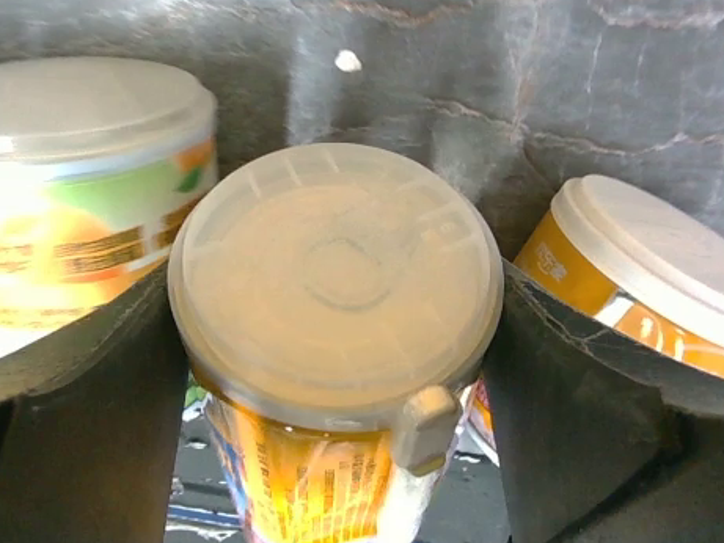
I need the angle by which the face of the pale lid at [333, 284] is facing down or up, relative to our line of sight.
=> up by 25 degrees
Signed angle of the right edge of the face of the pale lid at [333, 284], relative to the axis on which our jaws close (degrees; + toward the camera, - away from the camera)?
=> -1
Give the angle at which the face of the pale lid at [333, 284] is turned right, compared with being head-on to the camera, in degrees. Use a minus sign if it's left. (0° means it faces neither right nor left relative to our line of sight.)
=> 1
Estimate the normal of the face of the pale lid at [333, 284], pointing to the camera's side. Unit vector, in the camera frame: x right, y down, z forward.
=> x=0.05, y=-0.45, z=-0.89
